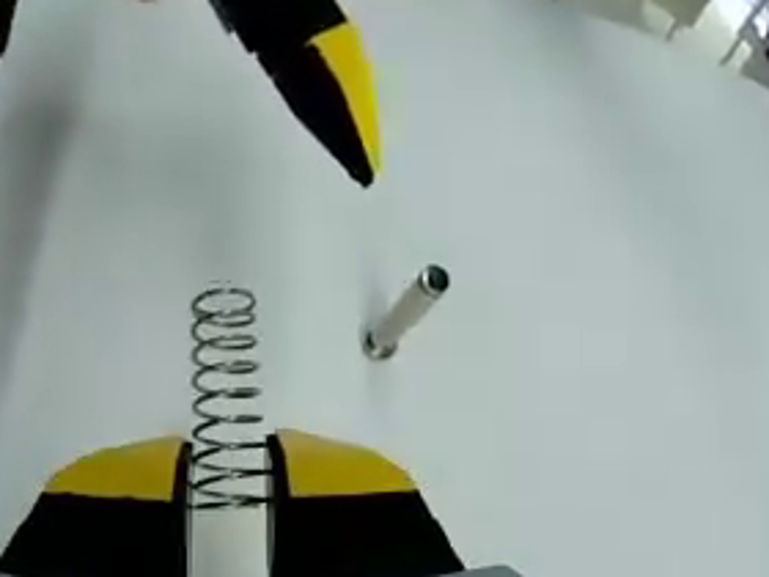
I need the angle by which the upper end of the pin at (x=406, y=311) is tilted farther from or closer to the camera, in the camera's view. 54 degrees closer
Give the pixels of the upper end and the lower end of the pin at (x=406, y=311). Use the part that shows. (x=444, y=269) and (x=366, y=353)
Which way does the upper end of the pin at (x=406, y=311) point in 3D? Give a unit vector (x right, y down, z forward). (0.38, -0.46, -0.80)
